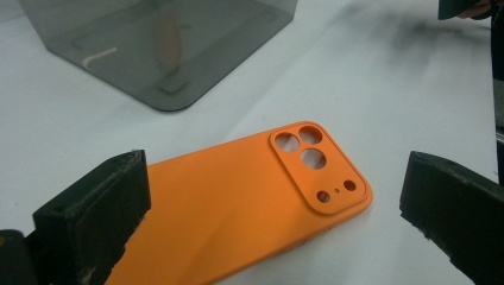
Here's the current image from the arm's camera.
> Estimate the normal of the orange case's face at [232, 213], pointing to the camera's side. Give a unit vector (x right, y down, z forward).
(0.08, -0.60, -0.80)
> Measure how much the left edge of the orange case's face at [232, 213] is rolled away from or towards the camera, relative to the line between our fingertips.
4° towards the camera
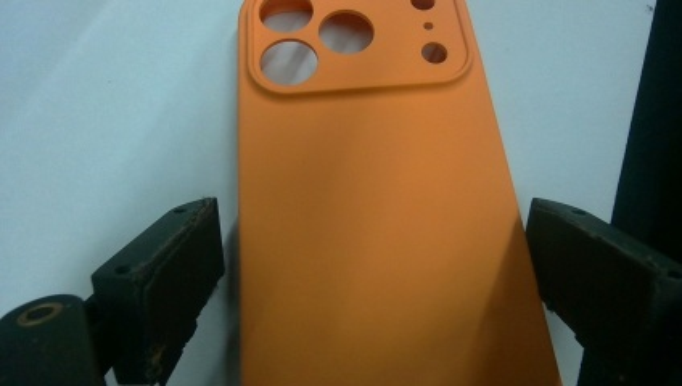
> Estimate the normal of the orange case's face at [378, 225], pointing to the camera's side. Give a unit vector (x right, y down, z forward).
(0.00, -0.27, -0.96)
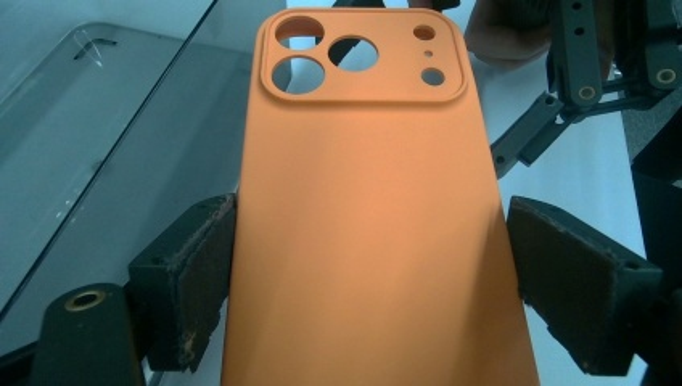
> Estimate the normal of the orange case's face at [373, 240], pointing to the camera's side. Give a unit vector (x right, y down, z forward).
(0.04, -0.38, -0.92)
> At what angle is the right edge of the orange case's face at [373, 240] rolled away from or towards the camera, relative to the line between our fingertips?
2° away from the camera
